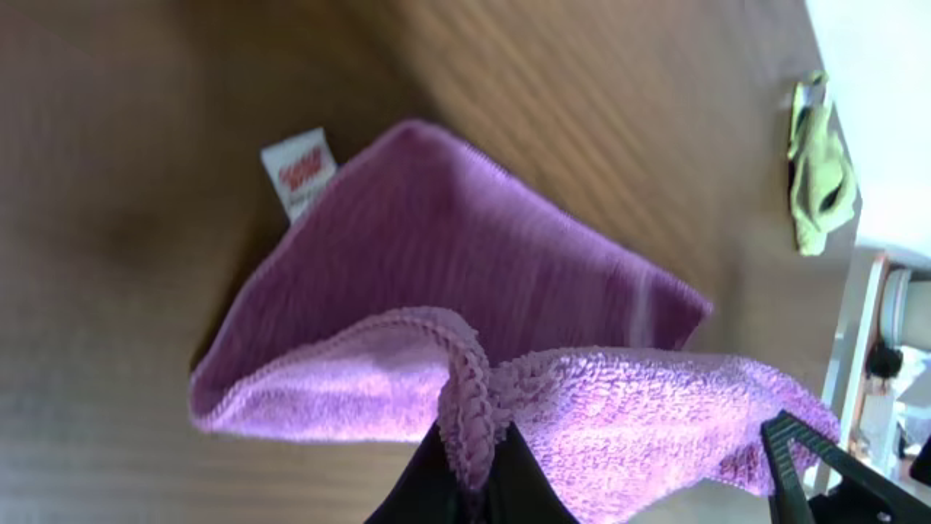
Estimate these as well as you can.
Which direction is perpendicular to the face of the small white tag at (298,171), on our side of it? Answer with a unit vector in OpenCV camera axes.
[0.66, 0.12, -0.74]
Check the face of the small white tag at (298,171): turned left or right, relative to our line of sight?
Right.
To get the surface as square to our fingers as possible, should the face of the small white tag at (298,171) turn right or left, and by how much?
Turn it 43° left.
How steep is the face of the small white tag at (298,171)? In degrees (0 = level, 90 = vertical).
0°.
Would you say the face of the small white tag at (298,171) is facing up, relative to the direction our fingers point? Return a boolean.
True
